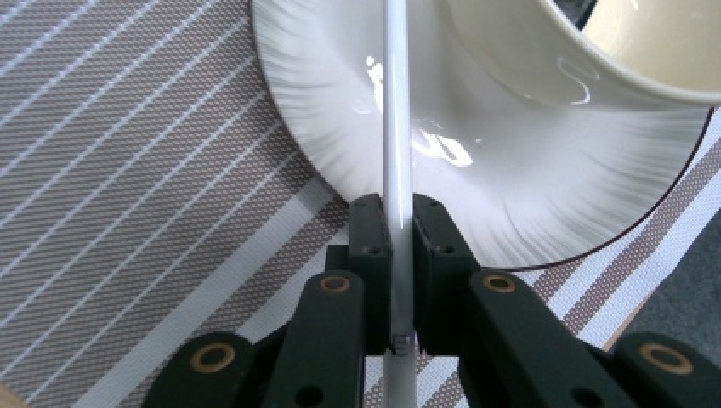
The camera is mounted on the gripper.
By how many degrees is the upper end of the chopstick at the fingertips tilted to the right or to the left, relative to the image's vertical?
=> left by 2°
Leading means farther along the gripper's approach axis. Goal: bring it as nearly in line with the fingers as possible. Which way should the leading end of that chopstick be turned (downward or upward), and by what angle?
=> turn it down by 63°
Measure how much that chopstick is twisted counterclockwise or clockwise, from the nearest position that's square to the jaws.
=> CCW by 1°
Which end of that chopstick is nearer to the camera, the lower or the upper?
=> lower
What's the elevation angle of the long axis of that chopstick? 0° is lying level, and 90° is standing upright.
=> 9°
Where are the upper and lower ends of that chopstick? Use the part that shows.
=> (393, 0) and (406, 407)
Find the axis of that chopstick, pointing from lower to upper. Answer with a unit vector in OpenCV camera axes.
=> [-0.01, -0.99, 0.15]
